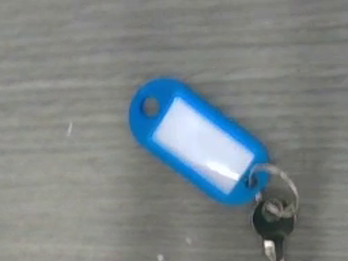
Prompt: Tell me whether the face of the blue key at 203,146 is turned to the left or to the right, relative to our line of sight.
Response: Left.

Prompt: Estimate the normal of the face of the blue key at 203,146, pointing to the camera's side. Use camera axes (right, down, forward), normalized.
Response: x=-0.22, y=0.00, z=-0.98

